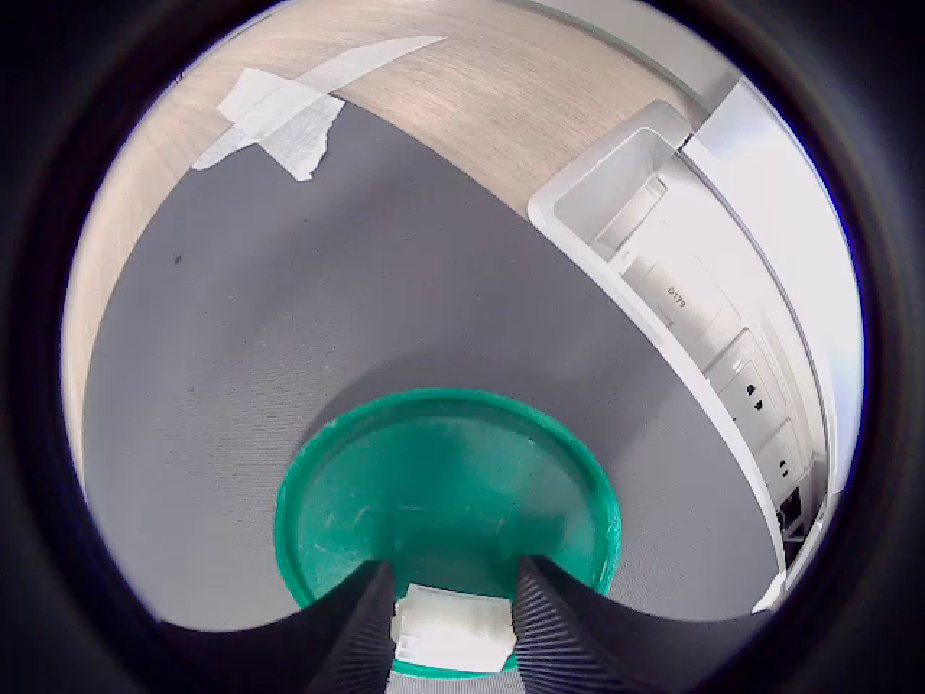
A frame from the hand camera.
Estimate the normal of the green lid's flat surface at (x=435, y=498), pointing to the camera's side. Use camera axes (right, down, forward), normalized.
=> (0.05, -0.08, -1.00)
